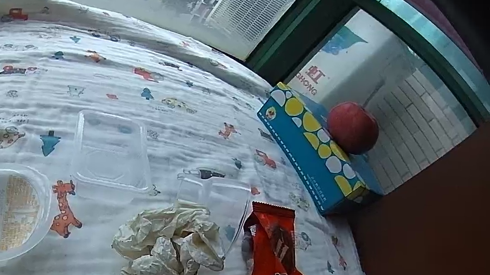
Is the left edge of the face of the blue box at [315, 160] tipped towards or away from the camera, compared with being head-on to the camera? Away
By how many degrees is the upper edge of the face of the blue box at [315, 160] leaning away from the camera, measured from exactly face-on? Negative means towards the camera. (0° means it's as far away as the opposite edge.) 4
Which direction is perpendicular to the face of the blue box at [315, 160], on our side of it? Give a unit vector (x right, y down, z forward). x=-0.74, y=-0.05, z=-0.67
